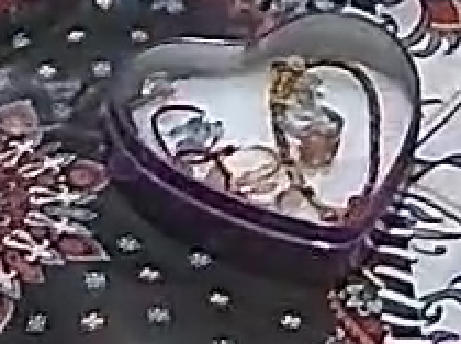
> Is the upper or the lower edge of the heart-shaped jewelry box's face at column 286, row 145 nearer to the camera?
The lower edge
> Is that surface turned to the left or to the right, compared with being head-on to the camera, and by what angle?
6° to the right
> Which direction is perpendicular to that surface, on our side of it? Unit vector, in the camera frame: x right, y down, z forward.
(0.06, -0.61, -0.79)
